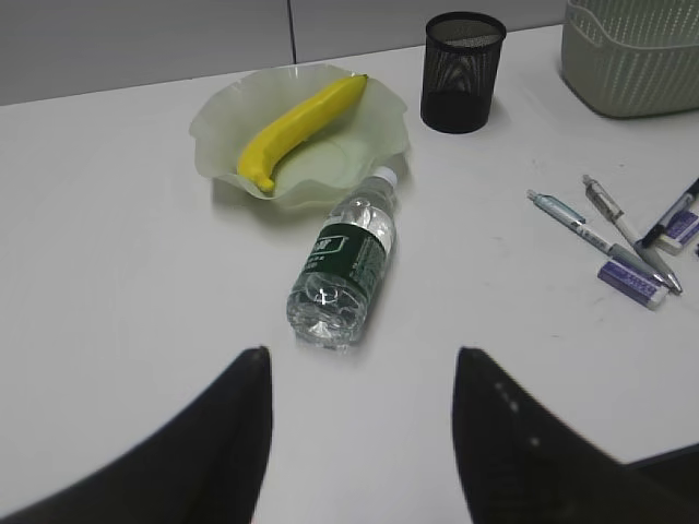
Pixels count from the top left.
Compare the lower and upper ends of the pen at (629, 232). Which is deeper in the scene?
The upper end
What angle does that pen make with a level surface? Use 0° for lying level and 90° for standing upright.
1°
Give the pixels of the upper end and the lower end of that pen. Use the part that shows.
(581, 177) and (681, 292)
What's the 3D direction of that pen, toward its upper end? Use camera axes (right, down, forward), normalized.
(-0.24, -0.72, 0.65)
